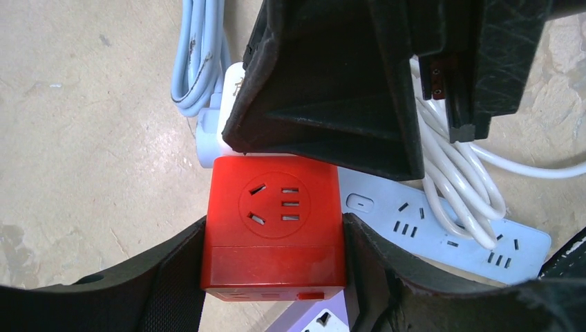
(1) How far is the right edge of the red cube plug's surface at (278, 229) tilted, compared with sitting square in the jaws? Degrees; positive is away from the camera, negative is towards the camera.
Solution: 1
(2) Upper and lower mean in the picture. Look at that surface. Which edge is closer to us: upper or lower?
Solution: The lower edge
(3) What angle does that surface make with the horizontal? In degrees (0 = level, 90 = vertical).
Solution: 31 deg
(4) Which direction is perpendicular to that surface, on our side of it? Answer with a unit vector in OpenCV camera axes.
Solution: [0.02, -0.42, -0.91]
